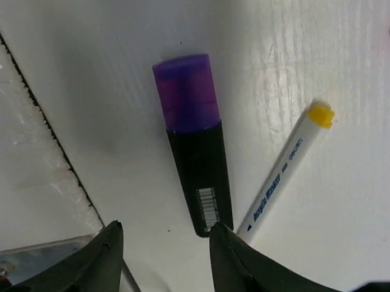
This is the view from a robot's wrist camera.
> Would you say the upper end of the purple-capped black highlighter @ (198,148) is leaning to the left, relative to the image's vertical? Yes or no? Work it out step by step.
Ends: upper (179,58); lower (215,234)
Result: Yes
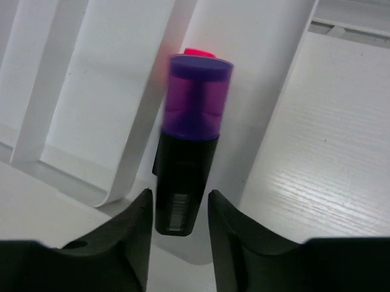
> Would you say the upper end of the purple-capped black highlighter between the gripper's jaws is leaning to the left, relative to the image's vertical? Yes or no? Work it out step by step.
Ends: upper (201,55); lower (173,235)
Result: No
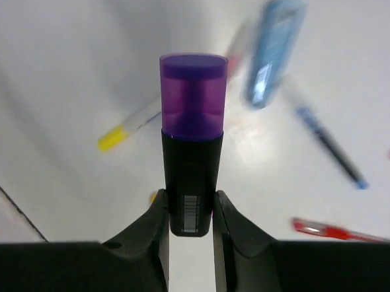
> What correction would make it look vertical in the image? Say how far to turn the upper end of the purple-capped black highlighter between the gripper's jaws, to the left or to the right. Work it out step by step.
Ends: upper (195,54); lower (187,235)
Result: Turn it 3° to the left
